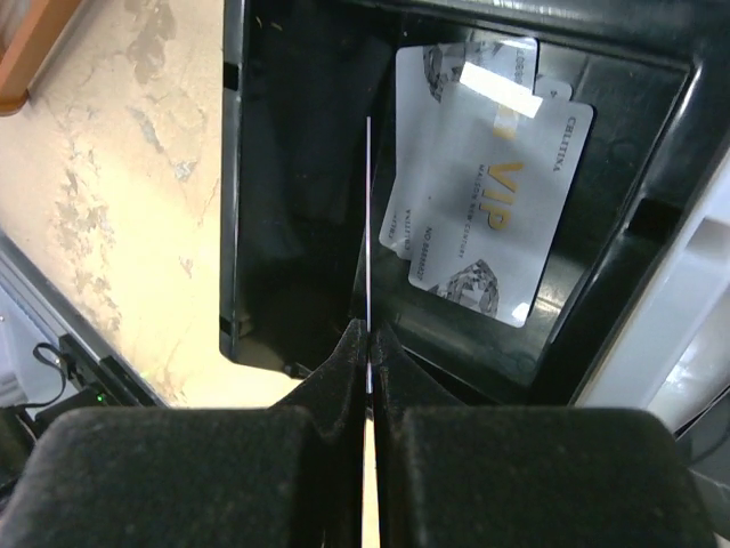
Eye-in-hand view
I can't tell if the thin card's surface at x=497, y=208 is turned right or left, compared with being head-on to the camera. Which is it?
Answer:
left
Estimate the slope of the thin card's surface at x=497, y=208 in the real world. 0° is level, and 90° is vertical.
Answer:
2 degrees
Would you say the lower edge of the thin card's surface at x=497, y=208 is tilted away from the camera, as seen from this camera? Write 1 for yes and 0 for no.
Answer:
1
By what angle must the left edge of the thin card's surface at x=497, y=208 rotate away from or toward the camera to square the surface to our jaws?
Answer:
turn it 34 degrees toward the camera
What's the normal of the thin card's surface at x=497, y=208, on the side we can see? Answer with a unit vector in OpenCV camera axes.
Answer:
(-0.57, 0.32, -0.76)
